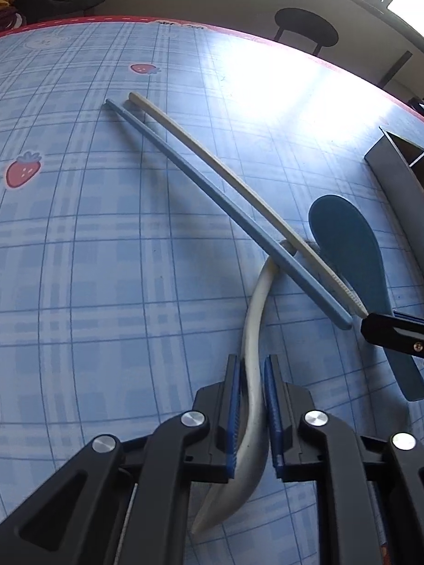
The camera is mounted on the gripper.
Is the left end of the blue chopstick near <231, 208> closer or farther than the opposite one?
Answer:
farther
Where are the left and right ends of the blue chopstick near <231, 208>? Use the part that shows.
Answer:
<106, 99> and <349, 328>
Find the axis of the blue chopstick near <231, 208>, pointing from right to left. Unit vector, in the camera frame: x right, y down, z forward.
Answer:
[-0.64, -0.71, 0.29]
